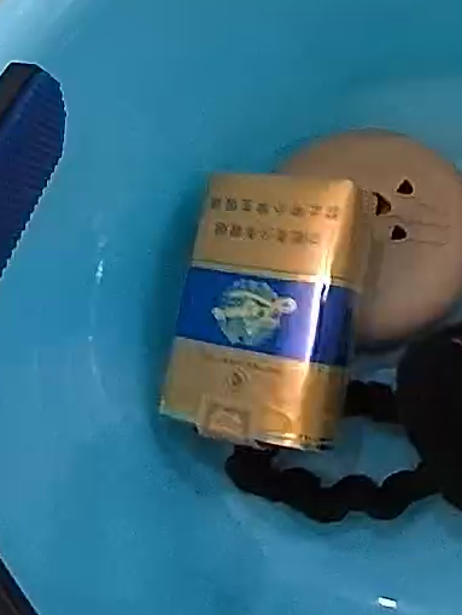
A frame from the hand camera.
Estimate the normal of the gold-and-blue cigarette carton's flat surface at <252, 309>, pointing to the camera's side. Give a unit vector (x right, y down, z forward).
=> [-0.40, -0.15, -0.90]
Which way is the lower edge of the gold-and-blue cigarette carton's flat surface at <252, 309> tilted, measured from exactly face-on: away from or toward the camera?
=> toward
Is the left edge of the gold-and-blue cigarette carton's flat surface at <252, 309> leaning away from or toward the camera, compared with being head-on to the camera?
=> away
